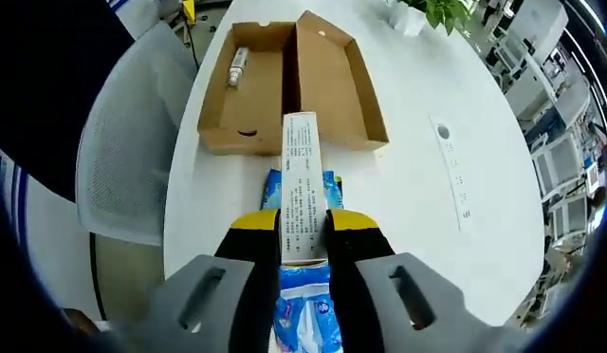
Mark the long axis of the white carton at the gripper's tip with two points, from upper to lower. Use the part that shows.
(301, 112) and (303, 263)
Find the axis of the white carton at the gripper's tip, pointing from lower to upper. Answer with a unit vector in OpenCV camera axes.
[-0.01, -0.87, 0.49]
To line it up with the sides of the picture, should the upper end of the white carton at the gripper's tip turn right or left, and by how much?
Turn it 1 degree right
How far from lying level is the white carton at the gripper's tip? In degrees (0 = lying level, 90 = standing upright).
12 degrees
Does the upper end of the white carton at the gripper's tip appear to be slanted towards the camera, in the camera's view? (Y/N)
N
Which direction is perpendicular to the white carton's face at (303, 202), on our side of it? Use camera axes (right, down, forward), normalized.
[-0.03, -0.49, -0.87]
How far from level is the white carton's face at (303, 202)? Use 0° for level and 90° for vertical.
14 degrees
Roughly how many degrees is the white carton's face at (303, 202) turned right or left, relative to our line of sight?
2 degrees left
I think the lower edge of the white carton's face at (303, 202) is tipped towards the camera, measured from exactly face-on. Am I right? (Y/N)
Y
